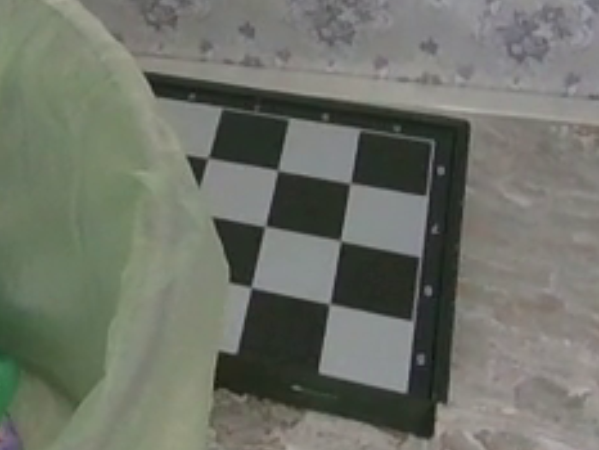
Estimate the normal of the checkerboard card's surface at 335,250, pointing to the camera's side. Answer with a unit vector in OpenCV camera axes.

x=0.08, y=-0.57, z=-0.82

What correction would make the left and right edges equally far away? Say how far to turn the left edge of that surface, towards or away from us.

turn it 8° away from us

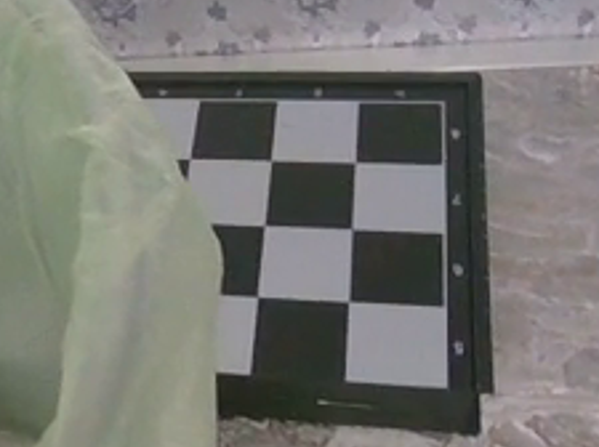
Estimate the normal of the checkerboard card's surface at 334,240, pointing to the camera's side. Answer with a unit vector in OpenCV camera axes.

x=0.00, y=-0.60, z=-0.80

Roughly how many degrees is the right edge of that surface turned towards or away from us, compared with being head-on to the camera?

2° away

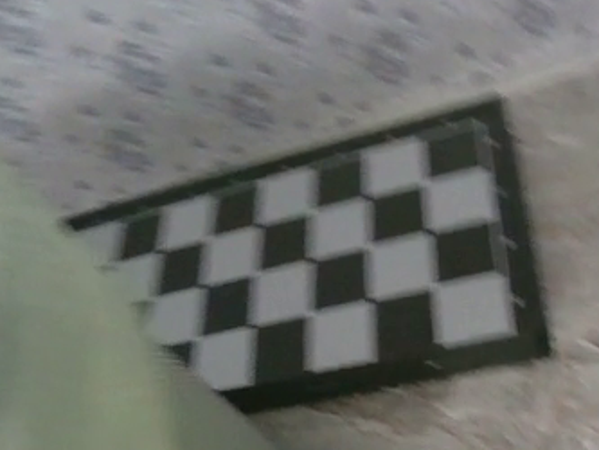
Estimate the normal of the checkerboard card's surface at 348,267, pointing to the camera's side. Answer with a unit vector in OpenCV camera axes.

x=-0.42, y=-0.56, z=-0.71

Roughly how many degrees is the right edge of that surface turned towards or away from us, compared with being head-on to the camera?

26° towards

